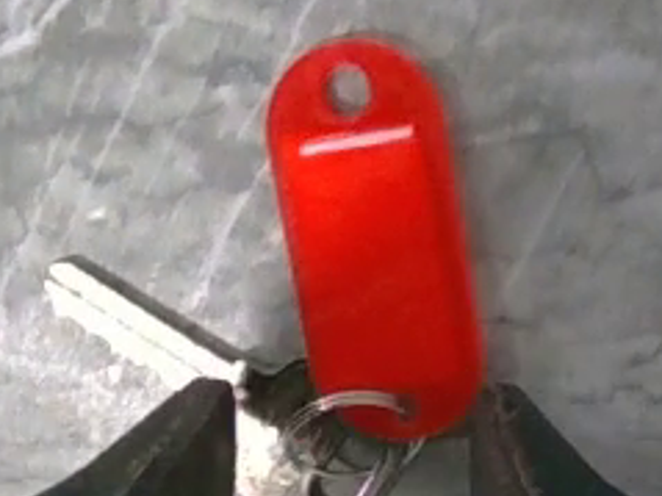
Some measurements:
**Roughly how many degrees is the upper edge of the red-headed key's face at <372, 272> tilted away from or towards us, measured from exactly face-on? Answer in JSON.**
{"direction": "towards", "degrees": 15}

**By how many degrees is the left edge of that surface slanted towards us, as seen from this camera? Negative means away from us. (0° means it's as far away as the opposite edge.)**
-11

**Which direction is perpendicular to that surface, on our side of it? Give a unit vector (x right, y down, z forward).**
x=-0.22, y=0.24, z=-0.95

